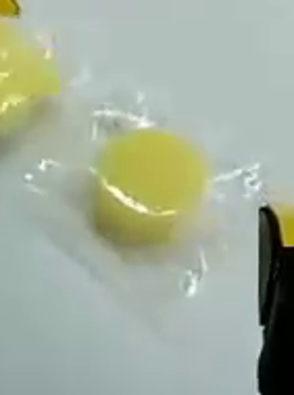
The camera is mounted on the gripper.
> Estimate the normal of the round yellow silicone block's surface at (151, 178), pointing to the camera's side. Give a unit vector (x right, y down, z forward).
(0.00, -0.47, -0.88)
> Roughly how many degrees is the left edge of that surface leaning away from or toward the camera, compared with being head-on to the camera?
0°
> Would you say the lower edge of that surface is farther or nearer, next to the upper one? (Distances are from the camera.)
nearer
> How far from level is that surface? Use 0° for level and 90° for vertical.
2°
